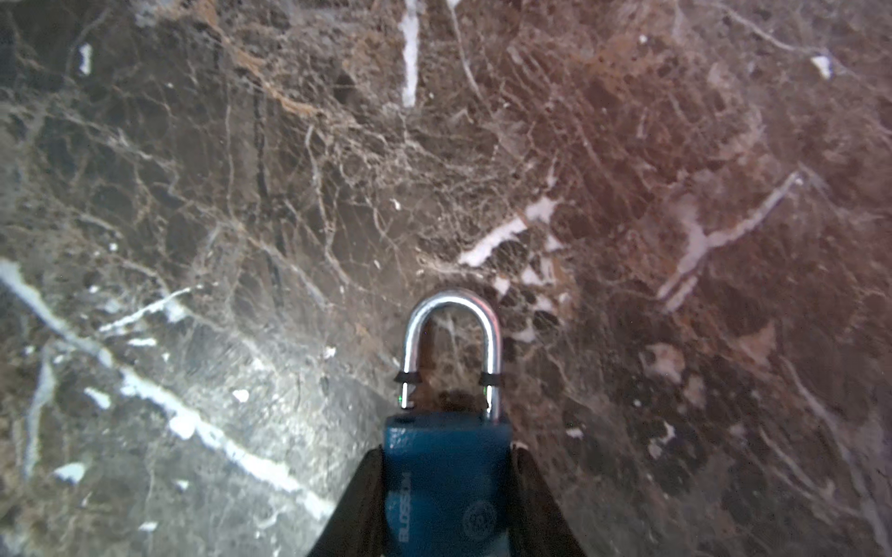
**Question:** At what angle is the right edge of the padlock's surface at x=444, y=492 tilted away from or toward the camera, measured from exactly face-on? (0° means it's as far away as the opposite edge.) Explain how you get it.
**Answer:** Normal (right, down, forward): [0.09, -0.10, -0.99]
Result: Away by 6°

